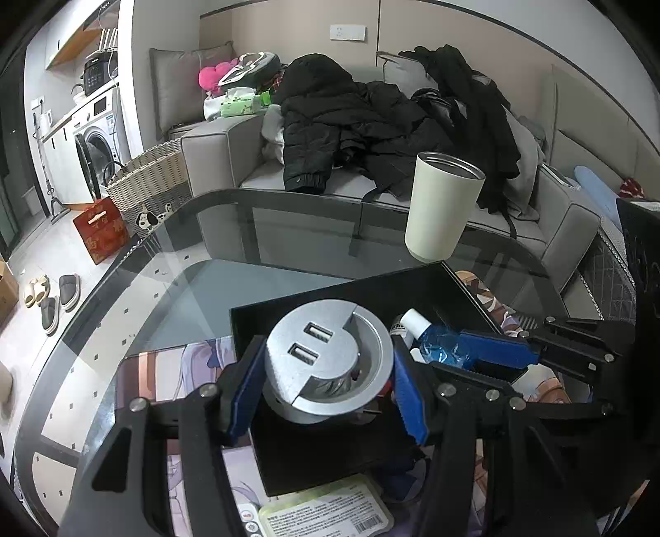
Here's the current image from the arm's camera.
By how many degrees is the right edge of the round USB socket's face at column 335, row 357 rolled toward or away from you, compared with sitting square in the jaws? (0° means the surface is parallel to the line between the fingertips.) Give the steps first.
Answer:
Normal (right, down, forward): (-0.05, -0.66, -0.75)
Line between the fingertips: (1.00, 0.01, 0.01)
Result: 4° toward me
